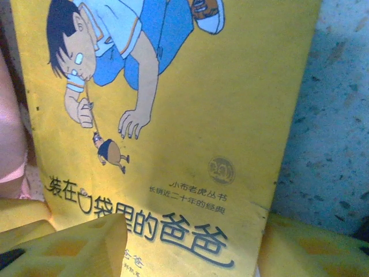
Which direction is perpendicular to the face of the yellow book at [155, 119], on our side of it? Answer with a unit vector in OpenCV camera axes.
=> x=-0.46, y=0.21, z=-0.86
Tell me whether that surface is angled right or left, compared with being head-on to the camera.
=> Left
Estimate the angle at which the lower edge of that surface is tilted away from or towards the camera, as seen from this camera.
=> 10° away
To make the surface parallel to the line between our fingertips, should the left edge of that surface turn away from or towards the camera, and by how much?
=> Turn it 27° towards the camera
